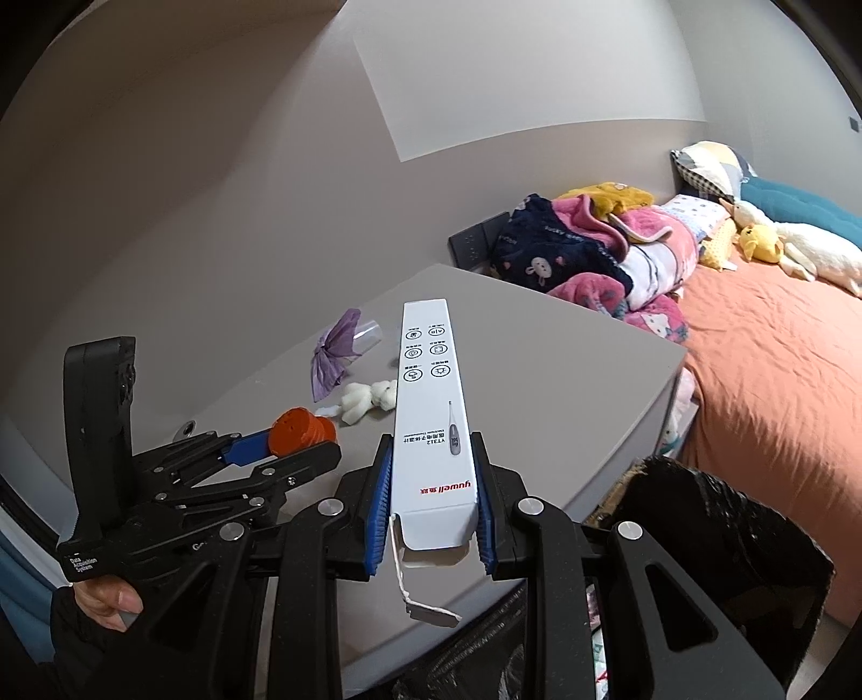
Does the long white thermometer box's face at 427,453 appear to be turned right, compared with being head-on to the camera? no
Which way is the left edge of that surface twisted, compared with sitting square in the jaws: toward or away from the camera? away from the camera
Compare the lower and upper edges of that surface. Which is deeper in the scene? the upper edge
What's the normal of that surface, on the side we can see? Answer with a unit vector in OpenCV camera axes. [-0.16, -0.84, -0.52]
